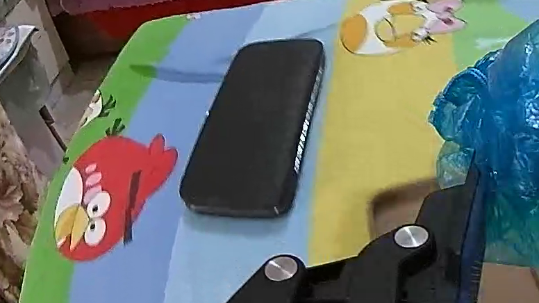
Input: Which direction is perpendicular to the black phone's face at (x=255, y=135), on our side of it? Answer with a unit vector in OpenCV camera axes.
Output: [-0.34, -0.61, -0.71]
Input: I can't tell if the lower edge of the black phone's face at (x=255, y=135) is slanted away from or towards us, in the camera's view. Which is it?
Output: Towards us
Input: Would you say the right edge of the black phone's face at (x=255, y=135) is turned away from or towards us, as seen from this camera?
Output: Towards us
